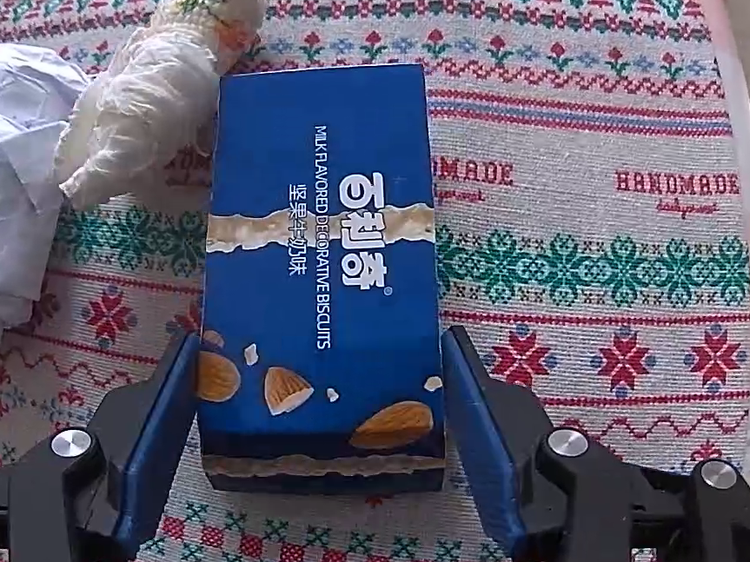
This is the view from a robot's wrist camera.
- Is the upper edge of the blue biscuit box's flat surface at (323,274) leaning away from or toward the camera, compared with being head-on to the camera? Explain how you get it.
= Normal (right, down, forward): [0.01, -0.18, -0.98]
Result: Away.
